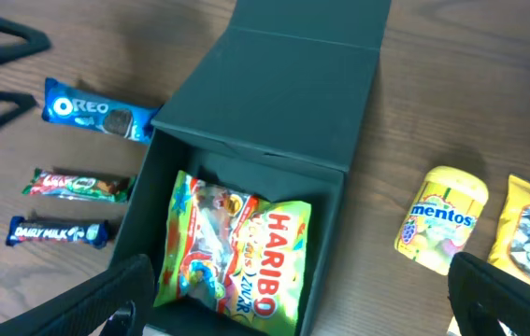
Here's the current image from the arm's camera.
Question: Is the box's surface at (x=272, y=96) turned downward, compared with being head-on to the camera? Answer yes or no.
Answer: no

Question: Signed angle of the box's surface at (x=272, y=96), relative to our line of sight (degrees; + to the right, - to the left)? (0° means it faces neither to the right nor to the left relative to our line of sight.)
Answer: -7

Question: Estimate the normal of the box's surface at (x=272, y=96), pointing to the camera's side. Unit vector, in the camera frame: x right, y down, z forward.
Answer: [-0.11, -0.58, -0.81]

